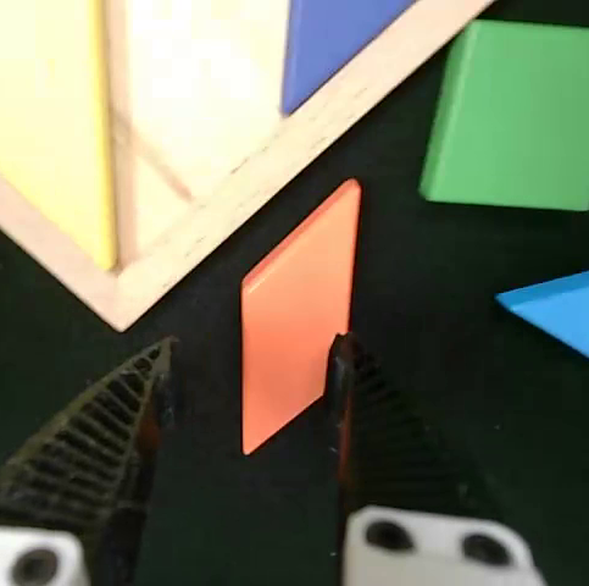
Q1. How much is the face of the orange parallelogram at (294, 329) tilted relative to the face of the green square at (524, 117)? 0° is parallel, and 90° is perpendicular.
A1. 4 degrees

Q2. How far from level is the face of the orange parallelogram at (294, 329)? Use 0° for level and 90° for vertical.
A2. 3 degrees

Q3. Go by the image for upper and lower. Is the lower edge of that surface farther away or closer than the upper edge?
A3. farther away

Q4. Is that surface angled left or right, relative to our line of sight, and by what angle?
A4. 11 degrees right

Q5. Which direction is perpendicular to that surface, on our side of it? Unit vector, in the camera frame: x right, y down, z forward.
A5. [0.17, 0.45, -0.88]

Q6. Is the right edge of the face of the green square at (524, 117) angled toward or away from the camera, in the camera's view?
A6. away from the camera

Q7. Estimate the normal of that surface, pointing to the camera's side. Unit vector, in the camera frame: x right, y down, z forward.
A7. [0.12, 0.40, -0.91]

